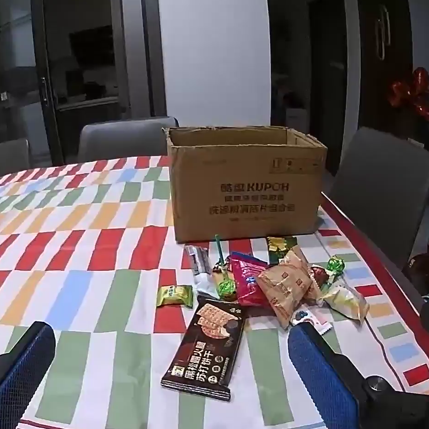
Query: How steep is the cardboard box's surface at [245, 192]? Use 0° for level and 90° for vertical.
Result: 89°.
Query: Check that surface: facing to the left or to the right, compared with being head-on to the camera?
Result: Right.
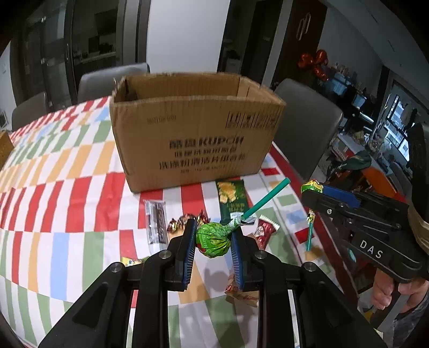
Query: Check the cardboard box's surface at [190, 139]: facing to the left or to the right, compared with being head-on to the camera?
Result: Right.
